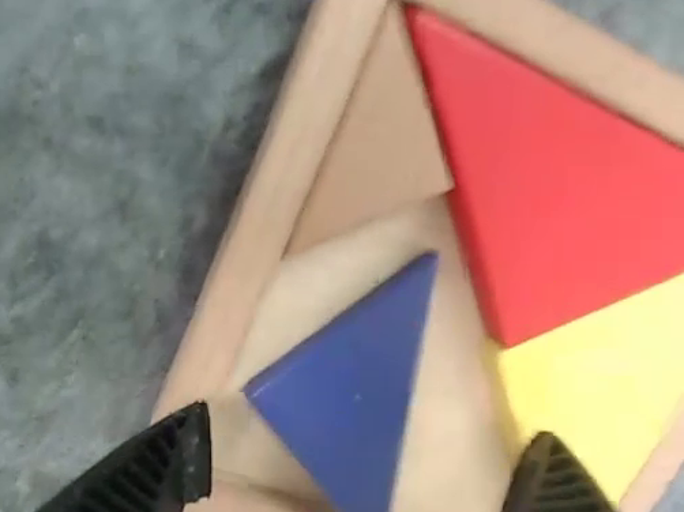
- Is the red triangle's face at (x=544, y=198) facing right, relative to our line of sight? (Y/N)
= Y
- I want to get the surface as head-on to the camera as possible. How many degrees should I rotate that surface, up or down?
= turn it up by 10°
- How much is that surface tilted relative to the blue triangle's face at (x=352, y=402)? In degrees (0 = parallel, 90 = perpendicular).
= 2°
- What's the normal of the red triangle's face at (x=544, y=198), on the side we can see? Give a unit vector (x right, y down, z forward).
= x=0.28, y=0.21, z=-0.94
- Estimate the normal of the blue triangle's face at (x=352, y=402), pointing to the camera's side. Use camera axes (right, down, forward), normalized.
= x=0.24, y=0.20, z=-0.95
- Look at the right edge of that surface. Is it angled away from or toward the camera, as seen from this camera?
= away
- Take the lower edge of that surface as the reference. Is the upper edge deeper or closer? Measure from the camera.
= closer
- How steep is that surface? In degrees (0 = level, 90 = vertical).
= 2°
